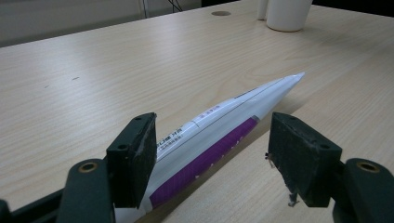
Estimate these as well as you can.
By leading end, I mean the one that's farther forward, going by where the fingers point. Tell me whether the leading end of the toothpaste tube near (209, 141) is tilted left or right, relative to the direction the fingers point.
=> Right
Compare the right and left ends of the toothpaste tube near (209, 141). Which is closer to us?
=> Left
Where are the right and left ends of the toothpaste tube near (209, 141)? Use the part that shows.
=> (298, 67) and (116, 220)
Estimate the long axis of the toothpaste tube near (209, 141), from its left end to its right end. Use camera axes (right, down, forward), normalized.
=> (0.72, -0.51, 0.47)
